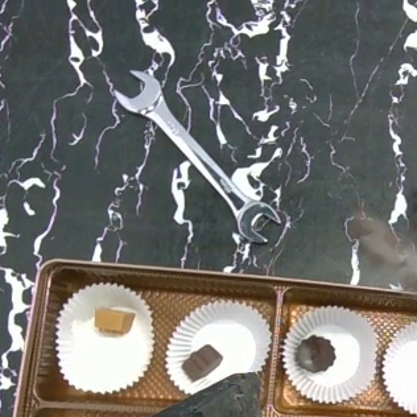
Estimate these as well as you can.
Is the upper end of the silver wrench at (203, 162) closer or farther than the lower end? Farther
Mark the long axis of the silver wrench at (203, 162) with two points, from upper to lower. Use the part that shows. (124, 76) and (272, 236)
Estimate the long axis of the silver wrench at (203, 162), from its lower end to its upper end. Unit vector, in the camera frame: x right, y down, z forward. x=-0.62, y=-0.71, z=0.32
